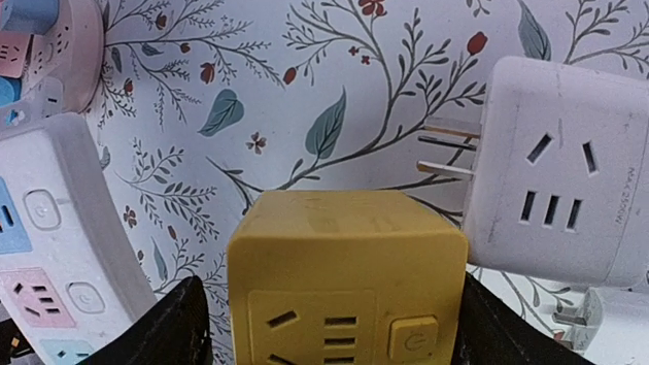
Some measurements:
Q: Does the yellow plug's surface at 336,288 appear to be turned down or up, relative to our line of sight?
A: down
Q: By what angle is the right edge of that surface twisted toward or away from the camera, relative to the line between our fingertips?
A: away by 3°
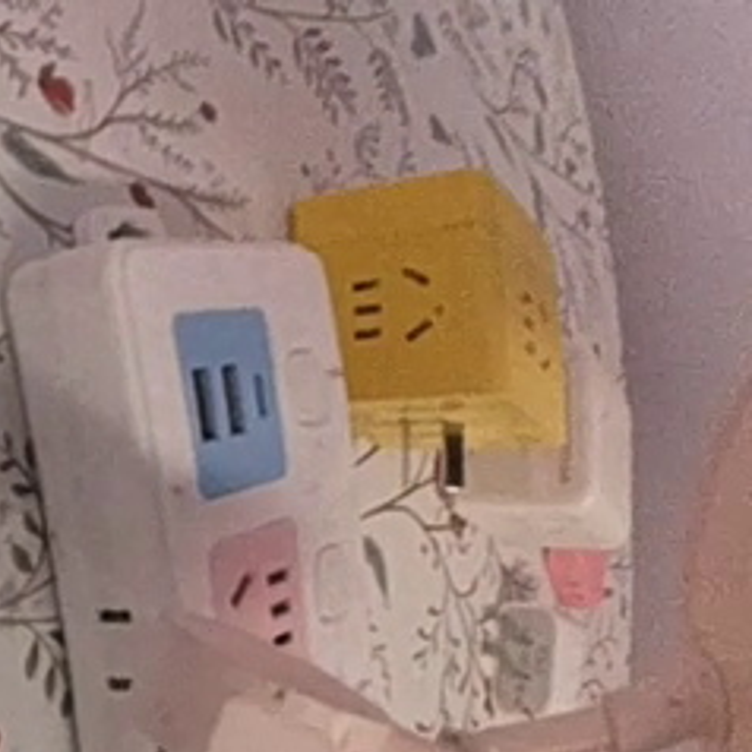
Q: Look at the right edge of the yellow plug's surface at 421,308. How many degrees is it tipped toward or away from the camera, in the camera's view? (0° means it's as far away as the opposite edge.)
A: toward by 25°
